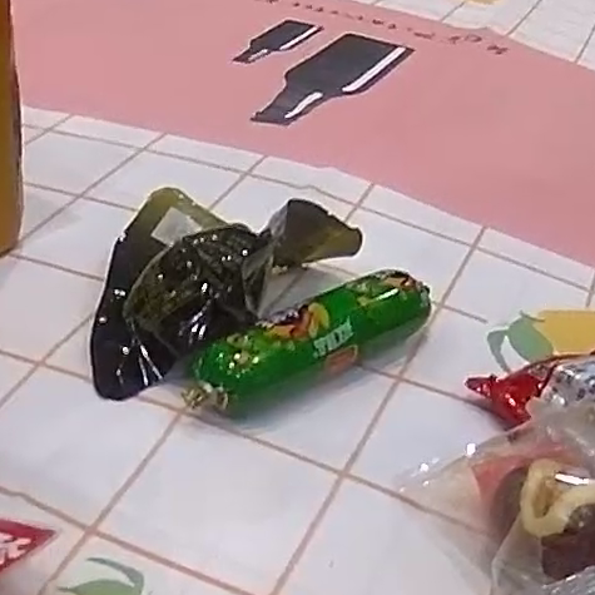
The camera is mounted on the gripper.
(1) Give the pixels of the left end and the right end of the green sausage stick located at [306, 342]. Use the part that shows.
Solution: [185, 398] and [427, 290]
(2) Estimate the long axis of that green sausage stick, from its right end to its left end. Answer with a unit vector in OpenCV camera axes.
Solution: x=-0.76, y=0.32, z=-0.56
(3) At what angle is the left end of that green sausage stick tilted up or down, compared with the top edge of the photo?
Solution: Down by 24 deg.
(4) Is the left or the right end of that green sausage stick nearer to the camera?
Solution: Left.
